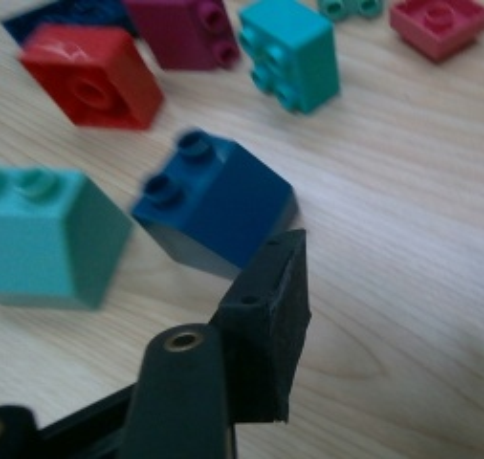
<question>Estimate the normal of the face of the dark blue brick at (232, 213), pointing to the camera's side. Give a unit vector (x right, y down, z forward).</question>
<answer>(0.52, -0.04, -0.86)</answer>
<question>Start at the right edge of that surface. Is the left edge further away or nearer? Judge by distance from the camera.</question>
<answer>nearer</answer>
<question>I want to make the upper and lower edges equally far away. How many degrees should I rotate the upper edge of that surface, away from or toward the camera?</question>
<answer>turn it toward the camera by 4 degrees</answer>
